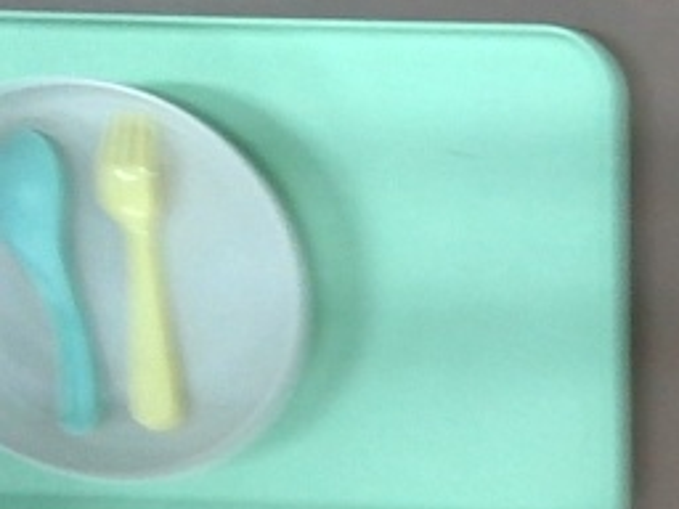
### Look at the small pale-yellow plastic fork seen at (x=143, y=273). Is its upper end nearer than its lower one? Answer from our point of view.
Yes

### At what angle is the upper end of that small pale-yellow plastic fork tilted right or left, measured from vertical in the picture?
8° left

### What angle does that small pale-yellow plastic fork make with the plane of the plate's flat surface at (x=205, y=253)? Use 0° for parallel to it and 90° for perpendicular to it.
1°

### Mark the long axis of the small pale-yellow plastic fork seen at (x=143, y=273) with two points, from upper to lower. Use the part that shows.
(x=122, y=115) and (x=164, y=430)

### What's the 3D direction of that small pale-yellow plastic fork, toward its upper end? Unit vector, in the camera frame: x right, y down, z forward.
(-0.10, -0.98, -0.18)

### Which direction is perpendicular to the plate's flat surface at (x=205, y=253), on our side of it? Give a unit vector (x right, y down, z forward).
(-0.42, 0.22, -0.88)

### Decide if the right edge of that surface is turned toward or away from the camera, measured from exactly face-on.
Toward

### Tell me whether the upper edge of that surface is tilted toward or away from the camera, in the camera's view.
Toward

